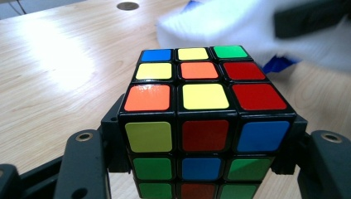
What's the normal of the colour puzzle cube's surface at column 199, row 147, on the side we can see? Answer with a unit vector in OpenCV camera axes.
(-0.03, 0.52, -0.86)
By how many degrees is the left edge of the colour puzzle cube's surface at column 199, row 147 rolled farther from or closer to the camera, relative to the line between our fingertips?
Farther from the camera by 2 degrees
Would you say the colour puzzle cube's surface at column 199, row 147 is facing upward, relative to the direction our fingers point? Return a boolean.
False
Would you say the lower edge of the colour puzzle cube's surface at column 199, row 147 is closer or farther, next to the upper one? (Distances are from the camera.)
Farther
